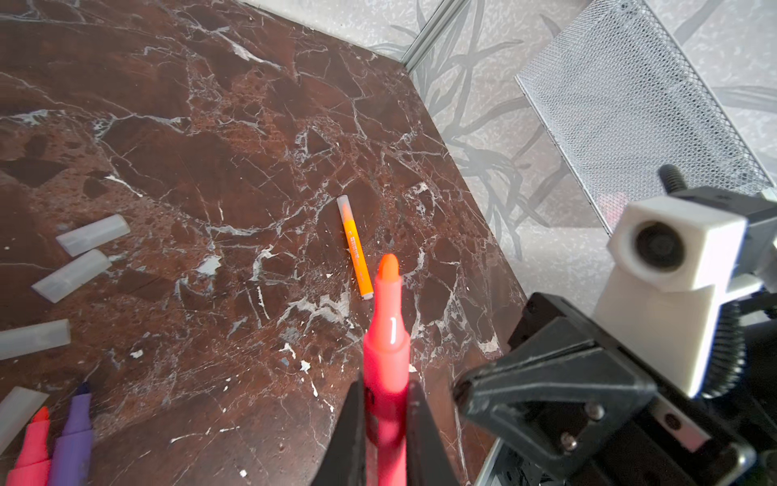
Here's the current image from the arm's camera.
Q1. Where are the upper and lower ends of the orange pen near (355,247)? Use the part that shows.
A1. (341,195) and (368,299)

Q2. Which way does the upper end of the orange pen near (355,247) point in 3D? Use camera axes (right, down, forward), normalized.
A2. [-0.29, -0.91, 0.29]

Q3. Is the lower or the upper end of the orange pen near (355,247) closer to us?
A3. the lower end

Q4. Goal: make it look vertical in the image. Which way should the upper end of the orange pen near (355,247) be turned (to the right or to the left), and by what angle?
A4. turn it to the right by 15 degrees

